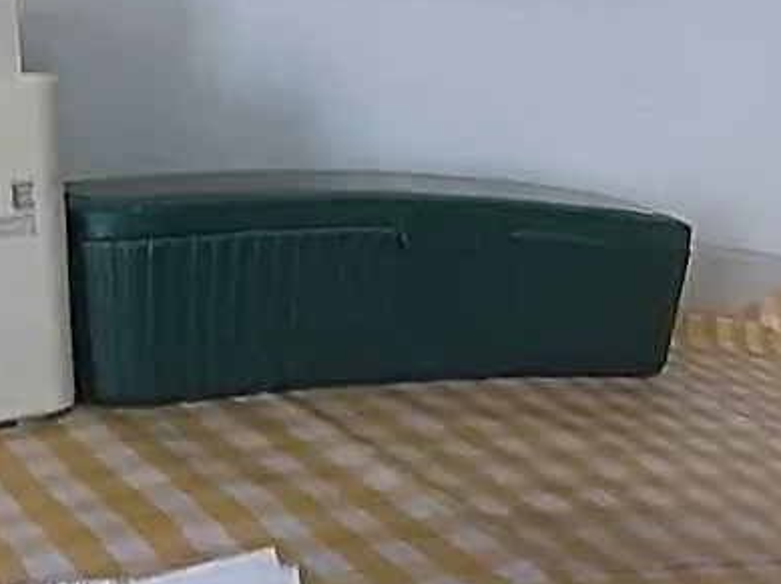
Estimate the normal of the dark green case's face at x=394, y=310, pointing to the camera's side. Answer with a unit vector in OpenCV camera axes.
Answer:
x=0.56, y=0.20, z=-0.80
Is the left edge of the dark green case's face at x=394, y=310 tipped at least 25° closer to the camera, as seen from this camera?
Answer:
yes
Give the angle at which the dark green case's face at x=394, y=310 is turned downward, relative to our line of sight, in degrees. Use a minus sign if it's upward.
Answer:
15
